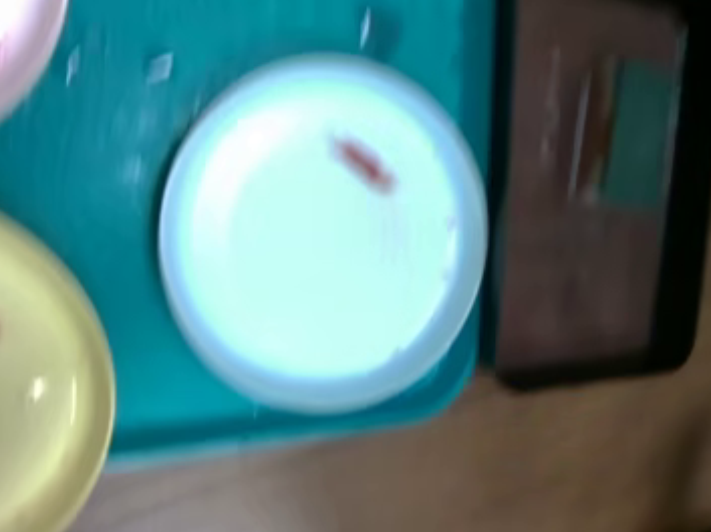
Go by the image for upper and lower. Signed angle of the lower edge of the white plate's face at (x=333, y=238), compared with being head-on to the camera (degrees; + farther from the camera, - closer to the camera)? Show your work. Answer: Normal (right, down, forward): [0.37, 0.10, -0.92]
Result: 4
